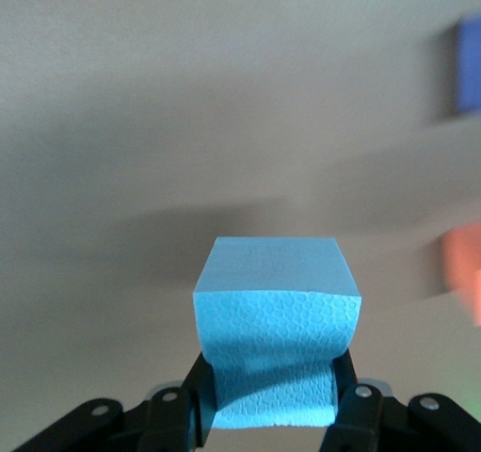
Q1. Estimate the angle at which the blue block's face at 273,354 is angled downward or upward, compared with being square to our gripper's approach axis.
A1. downward by 10 degrees

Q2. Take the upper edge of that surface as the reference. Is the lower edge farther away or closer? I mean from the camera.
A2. farther away

